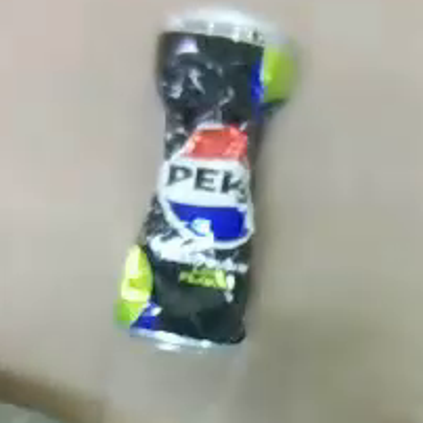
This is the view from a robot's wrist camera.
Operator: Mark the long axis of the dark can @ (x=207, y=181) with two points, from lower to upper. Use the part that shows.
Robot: (x=182, y=353) and (x=234, y=9)
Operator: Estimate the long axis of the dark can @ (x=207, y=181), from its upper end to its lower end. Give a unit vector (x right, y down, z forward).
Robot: x=-0.15, y=0.99, z=0.03
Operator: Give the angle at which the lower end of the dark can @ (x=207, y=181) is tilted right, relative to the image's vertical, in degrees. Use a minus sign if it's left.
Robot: -9
